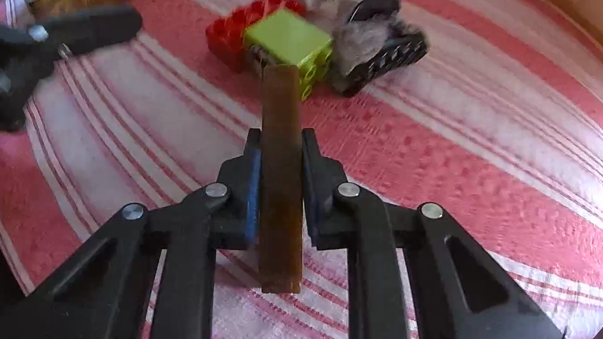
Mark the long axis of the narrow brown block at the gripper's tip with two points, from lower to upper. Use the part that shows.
279,293 and 282,65
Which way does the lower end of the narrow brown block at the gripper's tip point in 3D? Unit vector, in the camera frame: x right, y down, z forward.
(0.00, 1.00, -0.04)
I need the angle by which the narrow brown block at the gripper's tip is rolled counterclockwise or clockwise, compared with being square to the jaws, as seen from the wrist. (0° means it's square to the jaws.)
1° clockwise.
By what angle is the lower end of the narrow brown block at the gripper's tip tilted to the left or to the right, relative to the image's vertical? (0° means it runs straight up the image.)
1° to the left.
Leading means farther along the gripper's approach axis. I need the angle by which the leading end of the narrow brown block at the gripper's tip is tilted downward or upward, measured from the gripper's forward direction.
51° upward.
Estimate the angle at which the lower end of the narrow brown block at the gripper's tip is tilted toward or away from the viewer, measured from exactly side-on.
0°.
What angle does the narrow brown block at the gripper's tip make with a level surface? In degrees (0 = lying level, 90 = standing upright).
18°.
